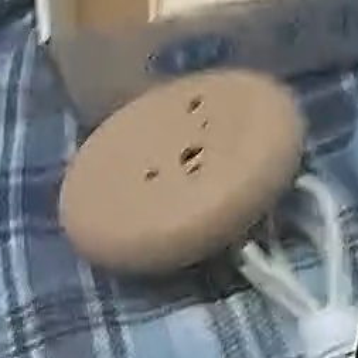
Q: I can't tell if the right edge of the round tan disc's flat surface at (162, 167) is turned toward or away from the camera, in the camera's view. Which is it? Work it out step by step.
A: Normal (right, down, forward): (-0.39, -0.71, -0.59)
Result: toward
